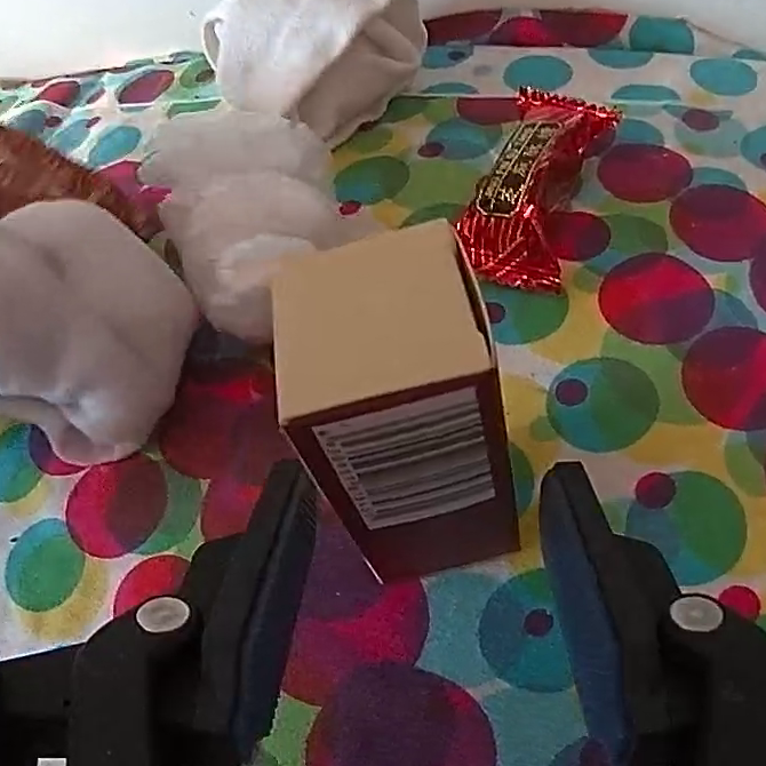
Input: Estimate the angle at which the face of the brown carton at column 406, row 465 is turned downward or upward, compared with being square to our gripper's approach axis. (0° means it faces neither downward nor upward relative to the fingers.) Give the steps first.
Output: Normal (right, down, forward): (0.14, 0.79, -0.59)
Fingers: (0.06, -0.37, 0.93)
Result: down by 32°
